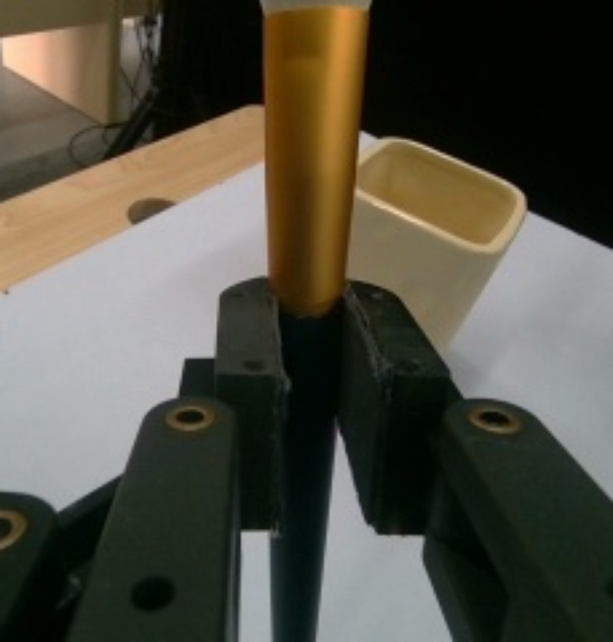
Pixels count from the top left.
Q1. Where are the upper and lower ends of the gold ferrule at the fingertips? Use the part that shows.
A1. (319, 6) and (306, 314)

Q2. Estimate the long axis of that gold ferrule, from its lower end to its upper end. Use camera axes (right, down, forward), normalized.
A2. x=0.04, y=-0.88, z=-0.47

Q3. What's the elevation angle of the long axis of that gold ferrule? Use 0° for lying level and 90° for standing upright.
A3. 71 degrees.

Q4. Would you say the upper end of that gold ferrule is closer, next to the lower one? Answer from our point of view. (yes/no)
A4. Yes.

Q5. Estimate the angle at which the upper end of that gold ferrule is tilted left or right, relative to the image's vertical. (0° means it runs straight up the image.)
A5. 2 degrees right.

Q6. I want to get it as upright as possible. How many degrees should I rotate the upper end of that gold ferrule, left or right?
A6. Turn it 14 degrees right.

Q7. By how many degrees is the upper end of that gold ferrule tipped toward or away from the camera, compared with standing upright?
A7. 14 degrees away from the camera.

